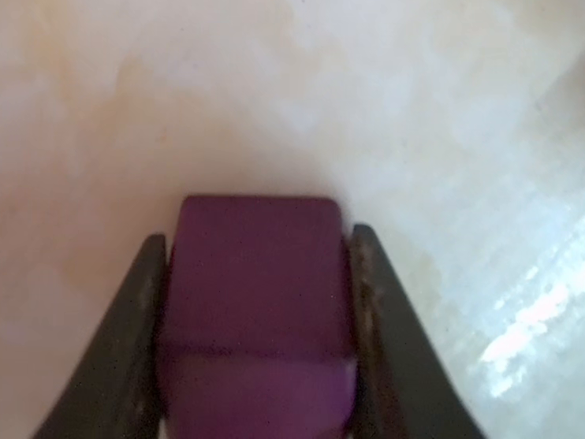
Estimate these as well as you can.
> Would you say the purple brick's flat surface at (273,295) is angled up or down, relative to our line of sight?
Up
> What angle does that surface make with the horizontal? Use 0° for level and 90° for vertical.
61°
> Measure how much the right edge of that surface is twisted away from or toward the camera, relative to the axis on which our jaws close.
Toward by 3°
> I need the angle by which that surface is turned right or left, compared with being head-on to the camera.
Left by 1°
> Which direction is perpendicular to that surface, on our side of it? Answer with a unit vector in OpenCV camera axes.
x=0.00, y=-0.61, z=-0.79
